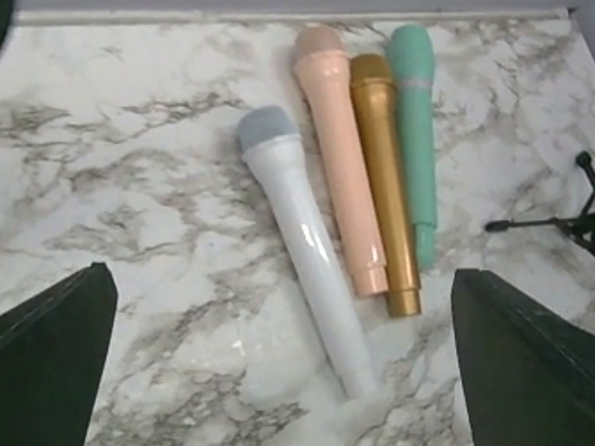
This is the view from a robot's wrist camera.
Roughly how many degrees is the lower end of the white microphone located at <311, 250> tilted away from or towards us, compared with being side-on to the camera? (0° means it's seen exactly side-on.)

2 degrees towards.

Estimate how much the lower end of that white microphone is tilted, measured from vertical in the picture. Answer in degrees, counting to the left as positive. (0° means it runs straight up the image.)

-20

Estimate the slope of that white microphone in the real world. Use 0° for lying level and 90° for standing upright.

4 degrees.

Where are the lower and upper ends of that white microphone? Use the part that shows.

<364, 395> and <259, 108>

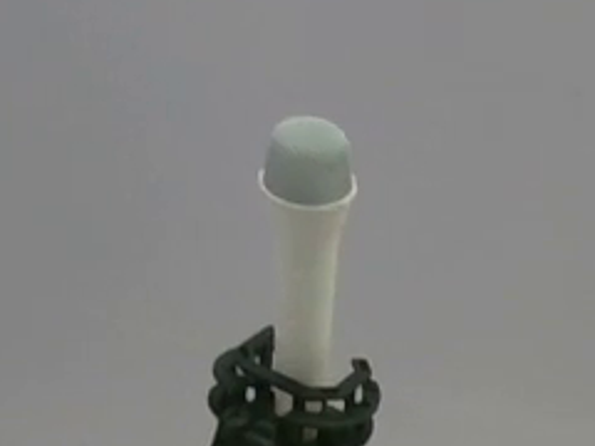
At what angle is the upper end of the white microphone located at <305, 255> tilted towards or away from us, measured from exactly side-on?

41 degrees towards.

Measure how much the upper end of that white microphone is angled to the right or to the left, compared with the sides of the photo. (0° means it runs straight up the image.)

0 degrees.

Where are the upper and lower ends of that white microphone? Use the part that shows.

<306, 118> and <304, 385>

